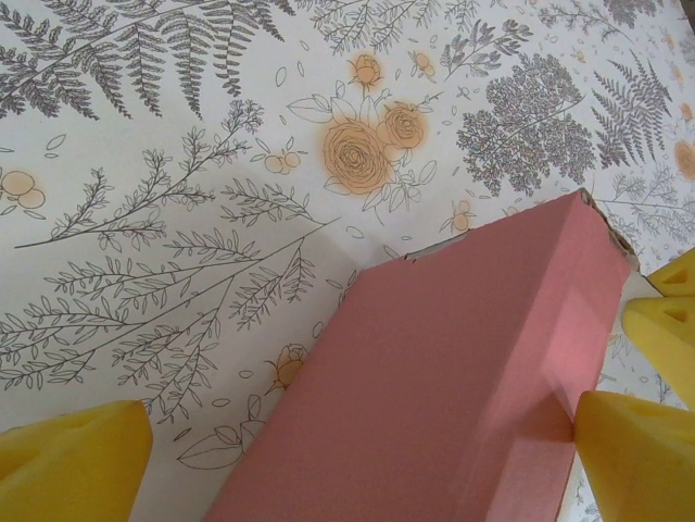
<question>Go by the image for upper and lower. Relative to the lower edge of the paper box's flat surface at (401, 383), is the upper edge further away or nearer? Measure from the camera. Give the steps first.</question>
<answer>Normal (right, down, forward): x=-0.74, y=-0.63, z=-0.23
Result: Further away</answer>
